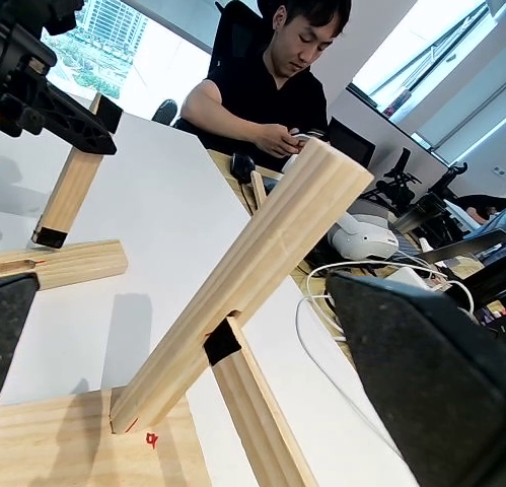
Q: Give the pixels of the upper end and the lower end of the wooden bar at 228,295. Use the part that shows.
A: 346,156 and 114,431
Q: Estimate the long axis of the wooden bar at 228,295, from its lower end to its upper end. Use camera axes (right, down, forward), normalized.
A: (0.60, -0.77, -0.22)
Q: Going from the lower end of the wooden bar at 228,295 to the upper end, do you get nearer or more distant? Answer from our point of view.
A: Nearer
